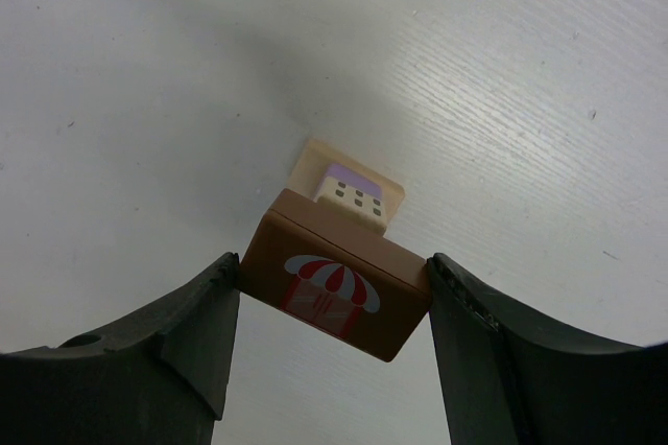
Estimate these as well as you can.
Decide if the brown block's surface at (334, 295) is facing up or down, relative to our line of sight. Down
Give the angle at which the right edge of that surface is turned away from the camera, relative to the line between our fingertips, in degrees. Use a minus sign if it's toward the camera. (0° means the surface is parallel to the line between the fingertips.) -7
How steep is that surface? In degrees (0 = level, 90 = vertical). 3 degrees
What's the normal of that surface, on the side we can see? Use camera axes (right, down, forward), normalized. [-0.13, 0.35, -0.93]
